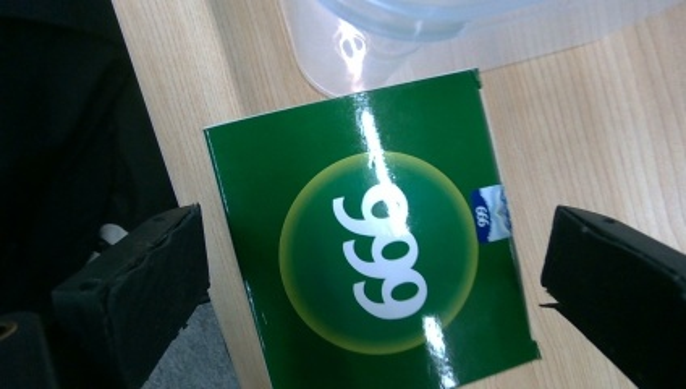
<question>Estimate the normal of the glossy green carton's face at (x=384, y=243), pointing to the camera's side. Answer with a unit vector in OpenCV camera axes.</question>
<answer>[0.10, 0.01, -0.99]</answer>
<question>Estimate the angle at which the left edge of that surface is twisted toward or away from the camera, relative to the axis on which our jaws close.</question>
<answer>toward by 5°</answer>
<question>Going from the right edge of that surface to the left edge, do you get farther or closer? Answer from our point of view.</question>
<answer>closer</answer>
